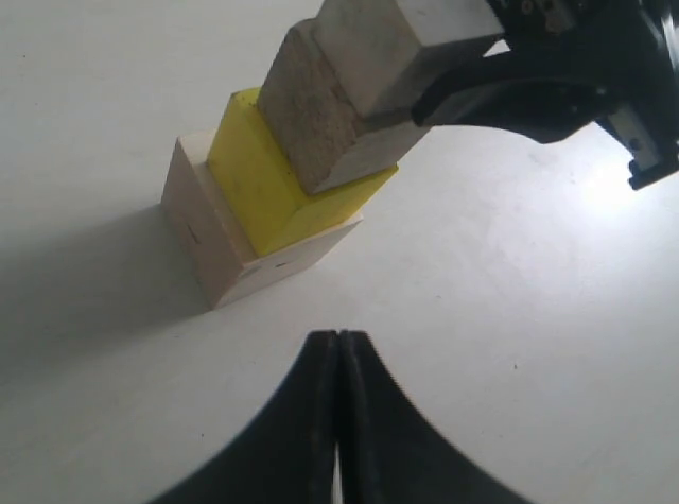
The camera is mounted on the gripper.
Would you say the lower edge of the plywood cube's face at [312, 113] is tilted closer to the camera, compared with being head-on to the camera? No
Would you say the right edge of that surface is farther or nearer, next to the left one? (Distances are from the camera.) Nearer
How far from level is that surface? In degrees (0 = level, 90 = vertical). 89°
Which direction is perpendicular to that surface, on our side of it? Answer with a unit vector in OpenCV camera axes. x=-0.77, y=0.36, z=-0.54
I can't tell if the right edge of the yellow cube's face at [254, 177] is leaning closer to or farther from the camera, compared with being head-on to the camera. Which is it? Closer to the camera
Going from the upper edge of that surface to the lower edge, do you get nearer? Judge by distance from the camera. No
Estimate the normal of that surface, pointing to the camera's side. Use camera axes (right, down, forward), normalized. x=-0.76, y=0.37, z=-0.54
